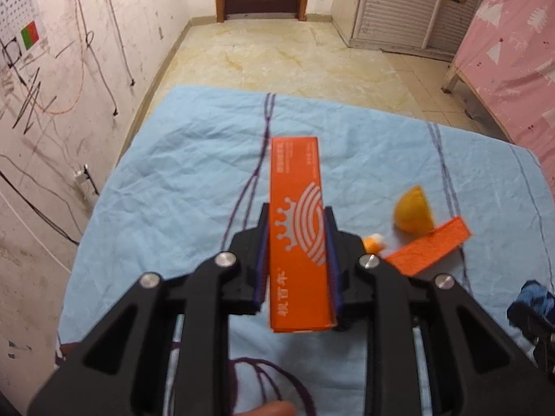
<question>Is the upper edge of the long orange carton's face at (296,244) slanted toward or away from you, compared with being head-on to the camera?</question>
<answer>away from me</answer>
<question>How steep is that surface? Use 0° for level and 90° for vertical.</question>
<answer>8 degrees</answer>
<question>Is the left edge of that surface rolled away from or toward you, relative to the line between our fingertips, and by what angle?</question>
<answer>1 degree toward me</answer>
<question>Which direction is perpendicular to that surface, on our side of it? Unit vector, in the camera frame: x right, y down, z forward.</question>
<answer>x=-0.04, y=-0.34, z=-0.94</answer>
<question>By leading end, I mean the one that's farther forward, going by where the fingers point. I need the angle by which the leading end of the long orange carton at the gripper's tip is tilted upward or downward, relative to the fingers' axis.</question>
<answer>43 degrees upward</answer>
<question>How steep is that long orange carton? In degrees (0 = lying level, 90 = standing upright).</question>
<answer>6 degrees</answer>
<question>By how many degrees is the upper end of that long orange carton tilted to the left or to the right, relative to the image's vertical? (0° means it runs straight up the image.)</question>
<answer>2 degrees to the left</answer>
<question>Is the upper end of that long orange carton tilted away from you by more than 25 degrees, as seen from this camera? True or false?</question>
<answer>false</answer>
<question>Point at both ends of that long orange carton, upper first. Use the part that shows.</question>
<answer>(295,136) and (301,332)</answer>
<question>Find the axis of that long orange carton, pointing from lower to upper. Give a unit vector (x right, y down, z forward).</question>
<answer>x=0.01, y=-0.94, z=0.35</answer>
